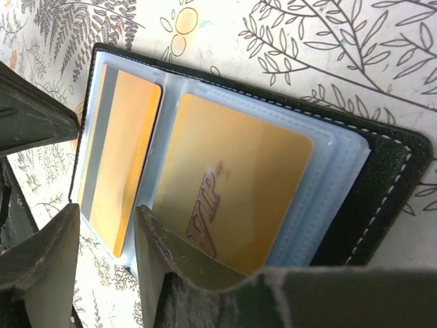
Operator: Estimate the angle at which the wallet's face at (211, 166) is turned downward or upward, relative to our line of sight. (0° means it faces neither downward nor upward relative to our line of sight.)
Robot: 2 degrees downward
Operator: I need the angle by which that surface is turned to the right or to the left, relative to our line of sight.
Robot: 40 degrees to the left
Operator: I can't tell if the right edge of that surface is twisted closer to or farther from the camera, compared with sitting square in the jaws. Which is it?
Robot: closer to the camera
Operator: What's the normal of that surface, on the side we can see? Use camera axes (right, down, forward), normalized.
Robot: [-0.63, 0.03, -0.78]
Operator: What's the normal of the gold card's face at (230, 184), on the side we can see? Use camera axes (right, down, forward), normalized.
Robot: [-0.65, 0.04, -0.76]
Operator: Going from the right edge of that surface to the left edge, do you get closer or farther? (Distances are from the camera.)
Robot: farther
